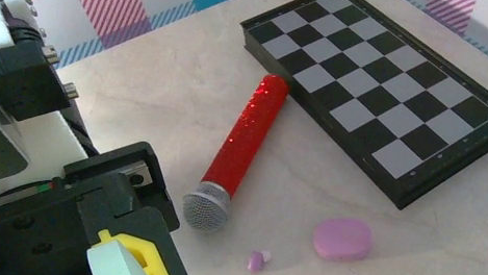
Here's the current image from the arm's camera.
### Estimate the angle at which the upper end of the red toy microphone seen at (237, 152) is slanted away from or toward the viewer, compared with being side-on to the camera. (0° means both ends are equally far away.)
37° away

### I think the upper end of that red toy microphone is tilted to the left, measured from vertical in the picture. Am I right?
No

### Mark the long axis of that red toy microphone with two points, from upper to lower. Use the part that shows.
(279, 76) and (195, 228)

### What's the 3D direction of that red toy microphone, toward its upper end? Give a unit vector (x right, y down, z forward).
x=0.39, y=-0.69, z=0.61

